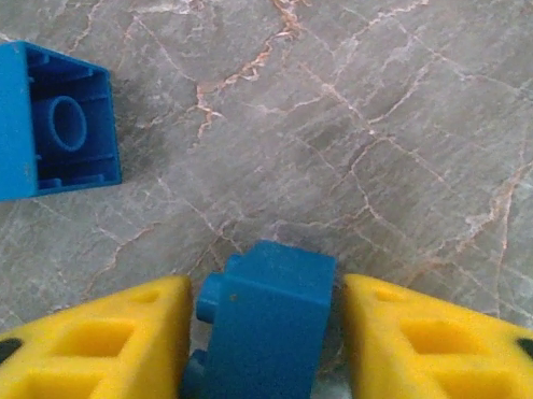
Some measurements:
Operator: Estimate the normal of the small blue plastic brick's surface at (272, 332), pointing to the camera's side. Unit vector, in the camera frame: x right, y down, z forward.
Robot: (-0.07, 0.16, -0.98)
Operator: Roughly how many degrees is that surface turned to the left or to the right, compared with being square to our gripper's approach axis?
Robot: 5 degrees to the left
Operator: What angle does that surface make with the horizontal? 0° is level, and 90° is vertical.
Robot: 8 degrees
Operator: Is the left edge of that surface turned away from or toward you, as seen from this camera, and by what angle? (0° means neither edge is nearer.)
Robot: 4 degrees away from me
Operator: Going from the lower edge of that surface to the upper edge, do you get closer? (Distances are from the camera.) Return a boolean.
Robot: True
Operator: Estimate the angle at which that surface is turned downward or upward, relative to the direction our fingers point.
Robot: 25 degrees upward
